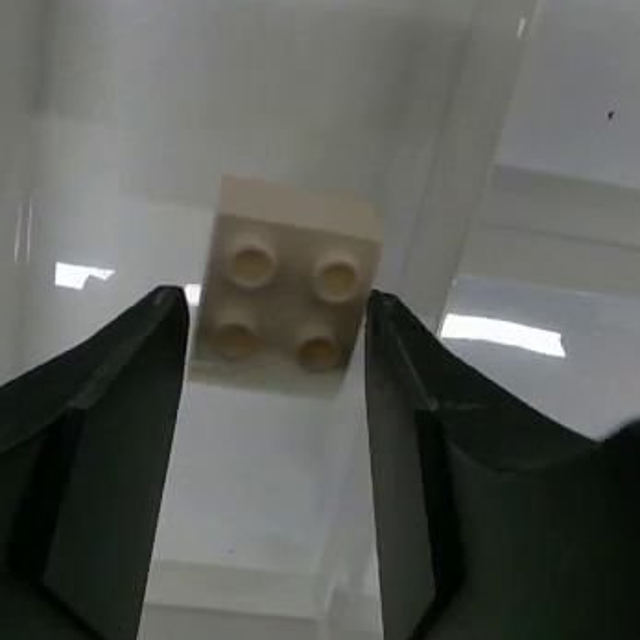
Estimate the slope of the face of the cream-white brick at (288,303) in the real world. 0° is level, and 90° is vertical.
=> 2°
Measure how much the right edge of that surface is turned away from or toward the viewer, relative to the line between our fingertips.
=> 0°
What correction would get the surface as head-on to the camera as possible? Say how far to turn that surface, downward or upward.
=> turn it up by 28°
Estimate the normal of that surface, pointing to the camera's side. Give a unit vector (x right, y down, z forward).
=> (0.03, 0.49, -0.87)
